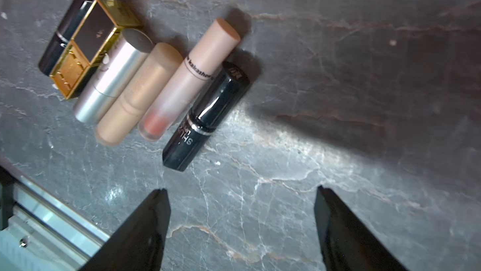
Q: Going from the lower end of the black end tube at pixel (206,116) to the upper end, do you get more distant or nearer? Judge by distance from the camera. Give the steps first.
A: Ends: upper (240,68); lower (168,169)
Axis, lower to upper (right, down, forward): [0.59, -0.66, -0.46]
Result: nearer
